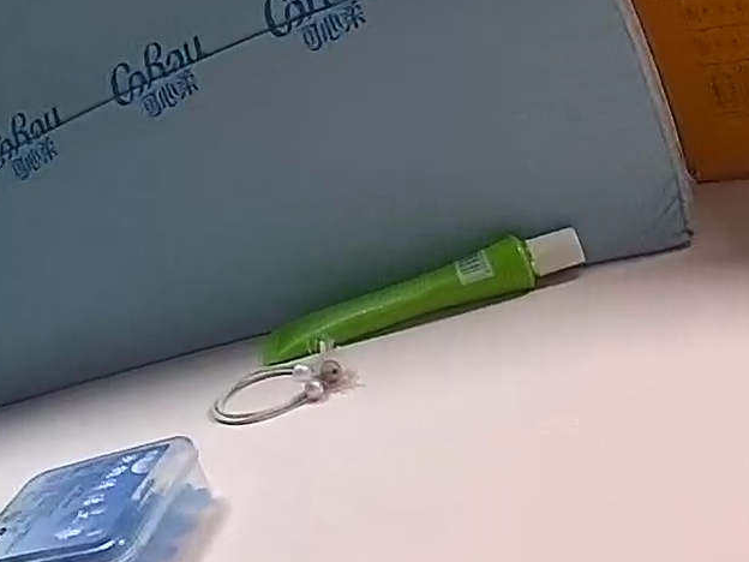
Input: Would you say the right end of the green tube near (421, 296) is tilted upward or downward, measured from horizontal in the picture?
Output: Up
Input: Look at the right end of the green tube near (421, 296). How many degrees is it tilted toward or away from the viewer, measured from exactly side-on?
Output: 6° toward
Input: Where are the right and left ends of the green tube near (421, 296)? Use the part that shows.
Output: (582, 247) and (259, 351)
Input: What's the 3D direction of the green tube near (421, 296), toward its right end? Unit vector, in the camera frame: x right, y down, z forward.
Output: (0.93, -0.34, -0.14)
